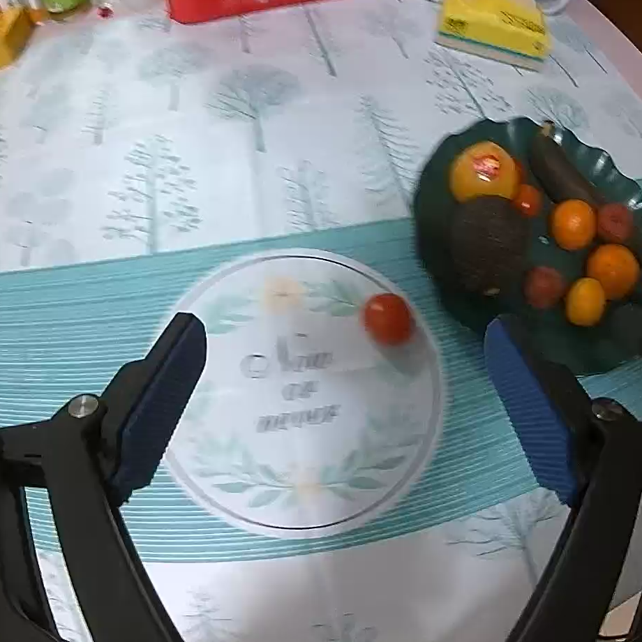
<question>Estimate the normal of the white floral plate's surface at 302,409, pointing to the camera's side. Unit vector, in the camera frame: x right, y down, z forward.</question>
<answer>(0.01, -0.32, -0.95)</answer>
